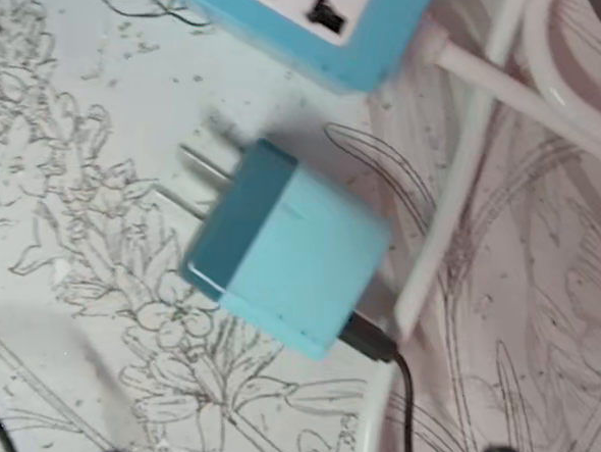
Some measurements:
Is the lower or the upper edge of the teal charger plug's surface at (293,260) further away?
The lower edge
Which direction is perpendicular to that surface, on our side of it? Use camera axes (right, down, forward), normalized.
[0.10, 0.18, -0.98]
